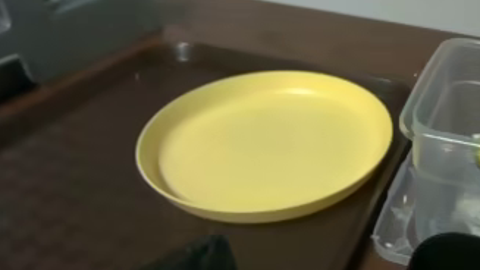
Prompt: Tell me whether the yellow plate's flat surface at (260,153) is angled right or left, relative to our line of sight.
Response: Left.

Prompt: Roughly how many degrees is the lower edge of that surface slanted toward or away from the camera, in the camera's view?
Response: 53 degrees toward the camera.

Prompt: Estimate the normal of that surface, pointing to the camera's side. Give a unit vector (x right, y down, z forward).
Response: x=-0.15, y=-0.81, z=-0.57

